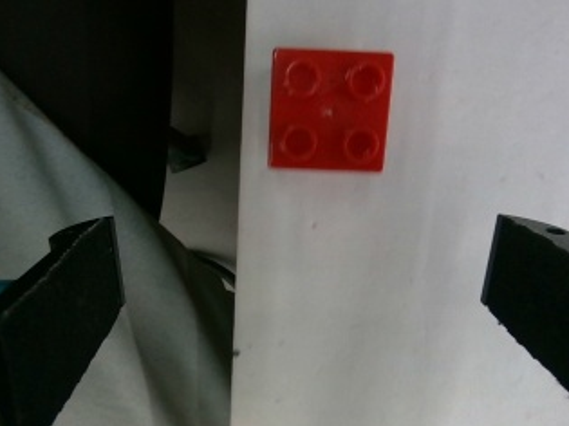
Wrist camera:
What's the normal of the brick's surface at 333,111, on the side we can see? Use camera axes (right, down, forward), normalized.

[0.08, 0.21, -0.97]

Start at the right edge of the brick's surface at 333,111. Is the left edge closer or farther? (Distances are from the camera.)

closer

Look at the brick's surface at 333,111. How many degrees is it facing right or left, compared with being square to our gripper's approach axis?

right by 1 degree

